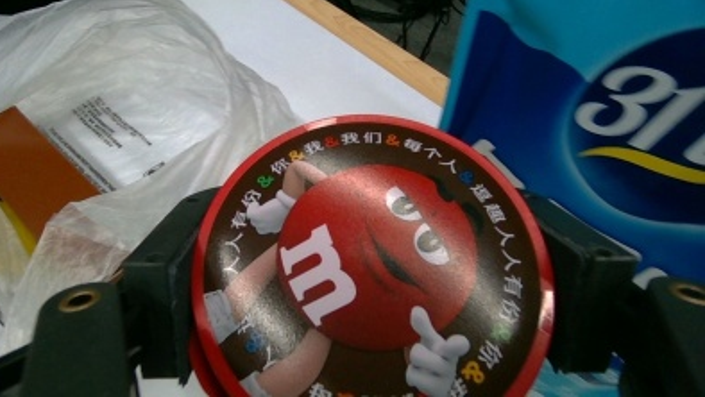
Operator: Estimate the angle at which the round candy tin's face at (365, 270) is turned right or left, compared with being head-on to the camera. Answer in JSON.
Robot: {"direction": "right", "degrees": 4}
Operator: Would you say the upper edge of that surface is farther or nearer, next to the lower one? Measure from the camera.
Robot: Farther
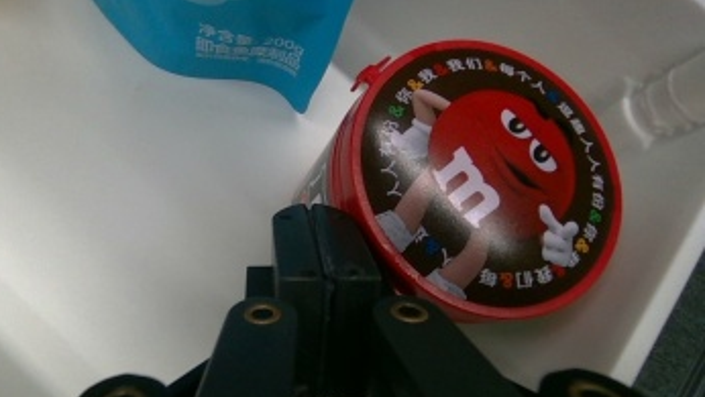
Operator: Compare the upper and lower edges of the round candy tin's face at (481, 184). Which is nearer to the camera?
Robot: Lower
